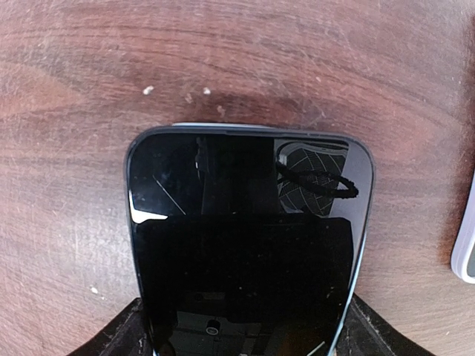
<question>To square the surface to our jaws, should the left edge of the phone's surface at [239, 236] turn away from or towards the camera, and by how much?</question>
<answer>turn it away from the camera by 2 deg</answer>
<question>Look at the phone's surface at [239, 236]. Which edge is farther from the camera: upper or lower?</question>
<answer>lower</answer>
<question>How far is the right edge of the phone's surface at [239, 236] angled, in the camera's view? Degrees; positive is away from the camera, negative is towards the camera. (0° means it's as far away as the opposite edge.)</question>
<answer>1</answer>
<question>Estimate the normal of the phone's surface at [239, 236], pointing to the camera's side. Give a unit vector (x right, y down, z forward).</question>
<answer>[0.01, 0.14, -0.99]</answer>
